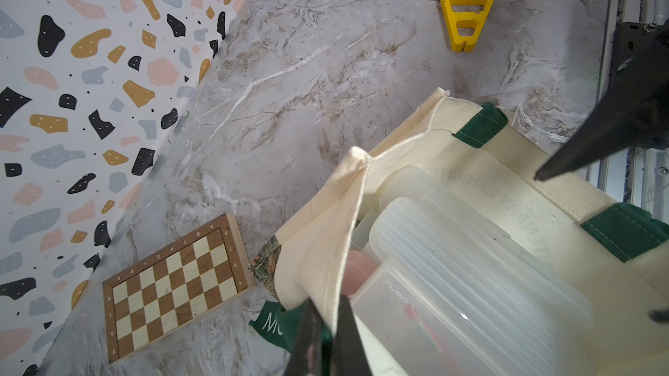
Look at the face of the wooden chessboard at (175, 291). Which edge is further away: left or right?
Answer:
The left edge.
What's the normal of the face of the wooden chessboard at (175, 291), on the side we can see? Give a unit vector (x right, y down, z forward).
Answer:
x=-0.16, y=-0.29, z=-0.95
